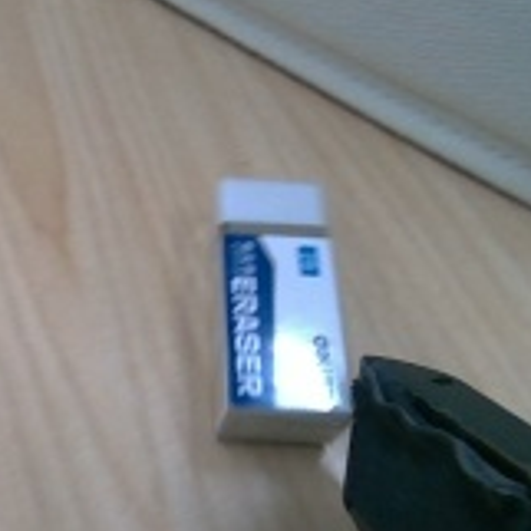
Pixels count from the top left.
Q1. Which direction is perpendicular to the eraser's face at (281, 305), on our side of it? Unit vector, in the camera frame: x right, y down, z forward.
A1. (0.18, -0.53, -0.83)

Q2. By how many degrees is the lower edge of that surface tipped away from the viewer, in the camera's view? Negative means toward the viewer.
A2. -30

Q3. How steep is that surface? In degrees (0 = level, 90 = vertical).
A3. 5 degrees

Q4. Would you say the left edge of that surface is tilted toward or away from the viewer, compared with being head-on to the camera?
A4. Toward

